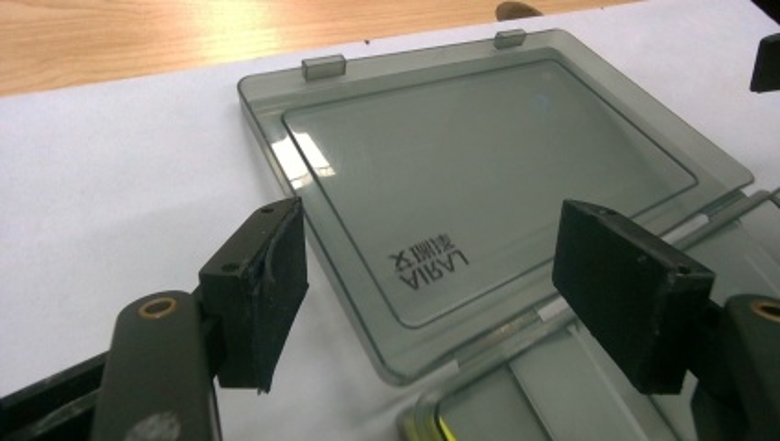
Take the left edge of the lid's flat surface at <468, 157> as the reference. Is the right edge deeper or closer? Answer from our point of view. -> deeper
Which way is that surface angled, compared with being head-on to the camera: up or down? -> up
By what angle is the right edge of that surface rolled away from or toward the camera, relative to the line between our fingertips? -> away by 14°
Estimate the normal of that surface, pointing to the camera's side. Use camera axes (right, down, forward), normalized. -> (0.24, -0.46, -0.86)
